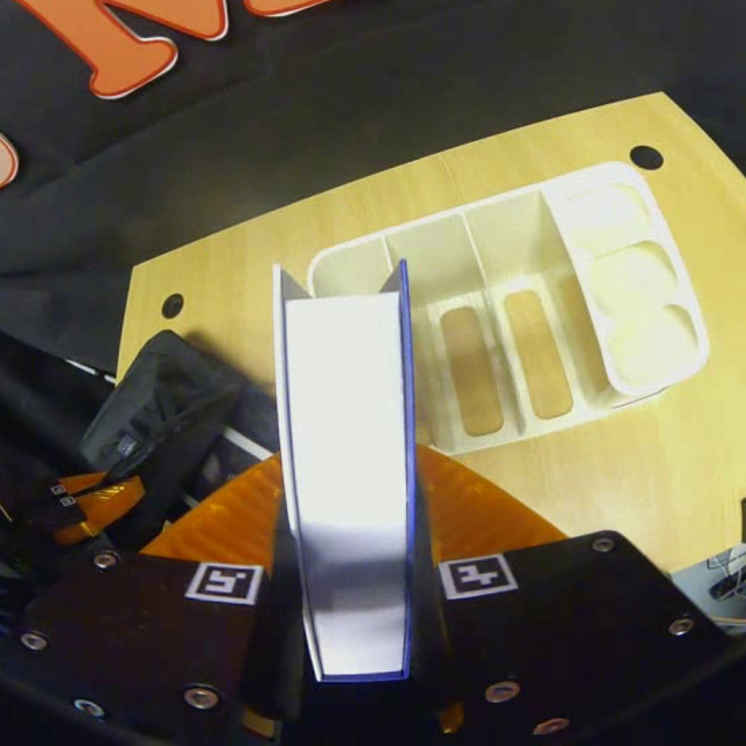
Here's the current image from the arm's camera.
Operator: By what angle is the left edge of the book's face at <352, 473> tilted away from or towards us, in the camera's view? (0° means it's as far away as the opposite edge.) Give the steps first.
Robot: Normal (right, down, forward): x=-0.01, y=-0.01, z=-1.00
Result: away by 3°
